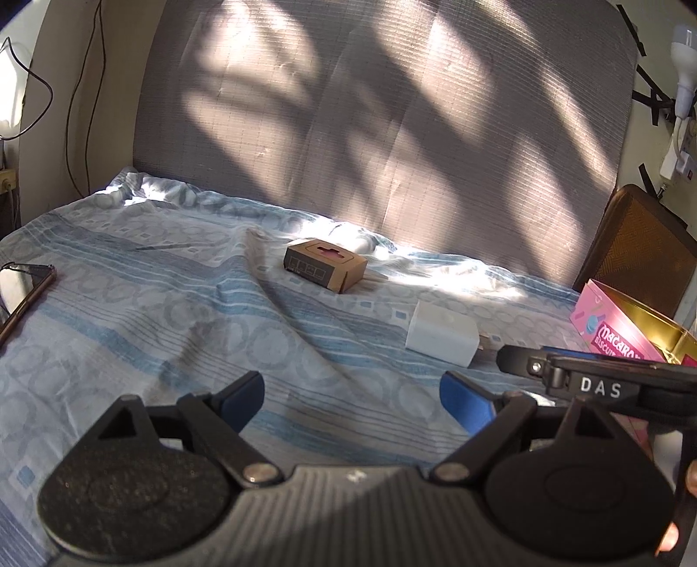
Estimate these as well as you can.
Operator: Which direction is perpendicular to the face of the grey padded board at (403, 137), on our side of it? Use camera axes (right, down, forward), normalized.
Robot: [-0.07, 0.44, -0.89]
